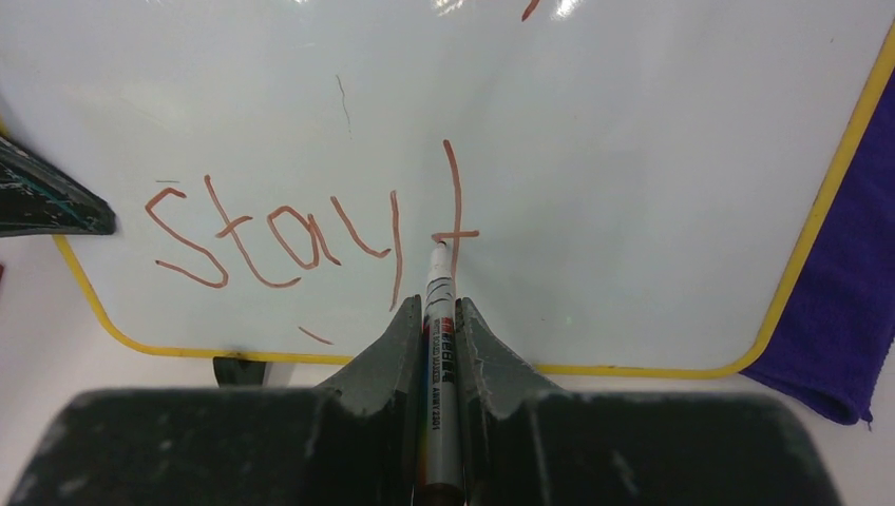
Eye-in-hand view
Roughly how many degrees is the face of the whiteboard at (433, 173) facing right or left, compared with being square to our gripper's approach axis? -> 5° left
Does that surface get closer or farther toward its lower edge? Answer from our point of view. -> farther
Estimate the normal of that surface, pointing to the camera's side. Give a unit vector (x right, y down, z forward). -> x=-0.08, y=0.51, z=-0.86
